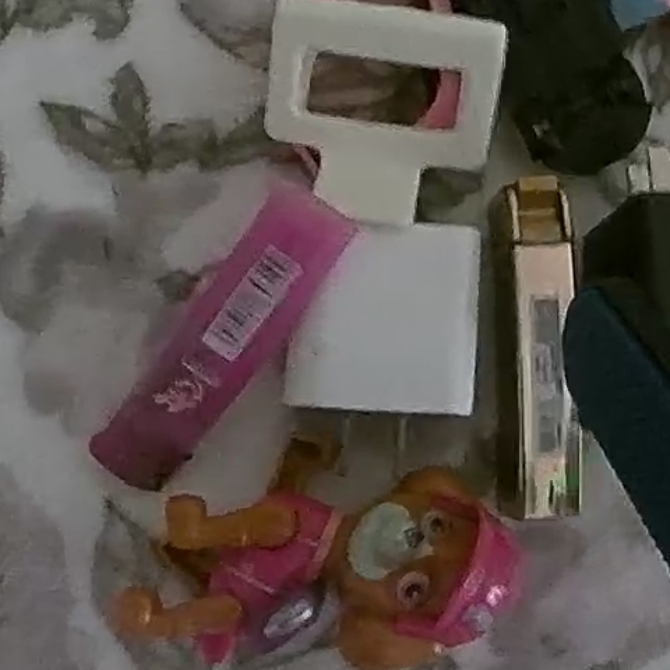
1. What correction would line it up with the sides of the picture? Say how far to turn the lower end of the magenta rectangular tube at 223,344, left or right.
Turn it 35 degrees right
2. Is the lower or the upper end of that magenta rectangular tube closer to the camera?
The upper end
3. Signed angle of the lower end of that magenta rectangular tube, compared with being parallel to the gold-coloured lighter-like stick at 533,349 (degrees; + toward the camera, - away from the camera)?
-24
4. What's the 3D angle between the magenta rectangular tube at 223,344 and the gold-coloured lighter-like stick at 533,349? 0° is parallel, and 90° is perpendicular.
40 degrees
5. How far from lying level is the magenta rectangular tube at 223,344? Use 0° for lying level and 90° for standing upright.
25 degrees
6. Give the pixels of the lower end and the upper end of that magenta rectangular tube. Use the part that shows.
121,483 and 321,201
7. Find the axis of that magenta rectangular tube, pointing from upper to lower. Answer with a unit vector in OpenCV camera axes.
x=-0.55, y=0.78, z=0.31
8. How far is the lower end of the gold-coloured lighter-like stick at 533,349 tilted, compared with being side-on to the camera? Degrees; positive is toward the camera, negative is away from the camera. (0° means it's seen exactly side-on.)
1
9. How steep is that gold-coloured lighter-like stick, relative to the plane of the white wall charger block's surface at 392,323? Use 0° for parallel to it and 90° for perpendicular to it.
1 degree
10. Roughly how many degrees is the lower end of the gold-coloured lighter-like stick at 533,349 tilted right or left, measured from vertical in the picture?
1 degree right
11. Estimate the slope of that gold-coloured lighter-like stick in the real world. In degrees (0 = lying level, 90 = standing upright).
3 degrees
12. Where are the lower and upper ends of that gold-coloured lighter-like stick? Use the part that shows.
531,520 and 525,177
